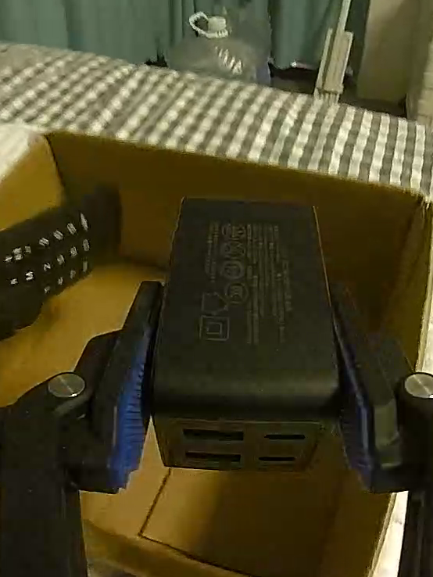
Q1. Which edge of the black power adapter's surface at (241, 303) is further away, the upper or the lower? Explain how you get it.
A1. Normal (right, down, forward): x=0.01, y=-0.71, z=-0.70
Result: Upper.

